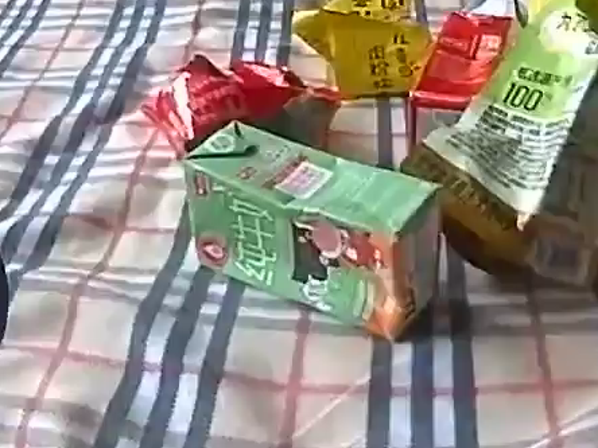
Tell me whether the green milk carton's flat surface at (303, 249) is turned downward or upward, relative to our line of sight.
Downward

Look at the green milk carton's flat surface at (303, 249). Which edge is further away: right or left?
The left edge

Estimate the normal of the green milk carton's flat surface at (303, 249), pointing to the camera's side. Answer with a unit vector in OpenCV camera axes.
[-0.54, 0.54, -0.65]

